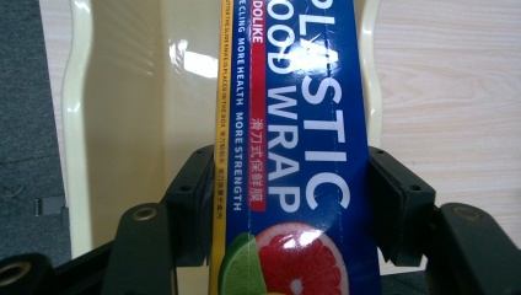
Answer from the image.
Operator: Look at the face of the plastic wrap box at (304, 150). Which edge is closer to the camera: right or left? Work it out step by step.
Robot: Normal (right, down, forward): (0.09, -0.27, -0.96)
Result: Left
